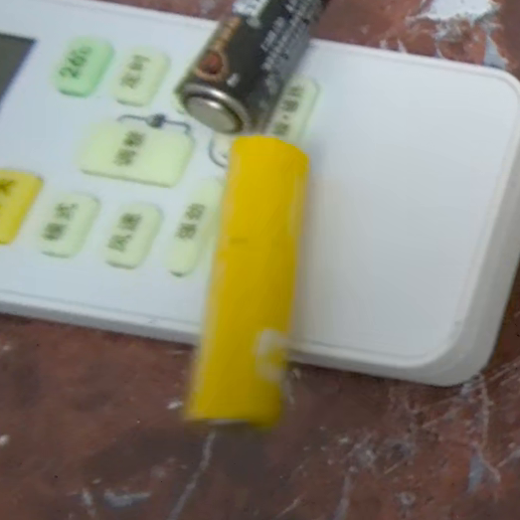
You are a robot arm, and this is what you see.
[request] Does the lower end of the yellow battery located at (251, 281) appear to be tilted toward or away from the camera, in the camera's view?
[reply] toward
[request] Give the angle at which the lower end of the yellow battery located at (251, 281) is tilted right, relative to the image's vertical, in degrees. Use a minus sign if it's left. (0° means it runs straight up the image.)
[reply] -7
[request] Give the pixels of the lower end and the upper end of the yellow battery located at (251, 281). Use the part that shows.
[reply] (233, 426) and (270, 136)
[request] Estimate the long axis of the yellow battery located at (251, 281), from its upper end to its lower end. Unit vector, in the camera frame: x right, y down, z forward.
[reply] (-0.13, 0.96, -0.24)
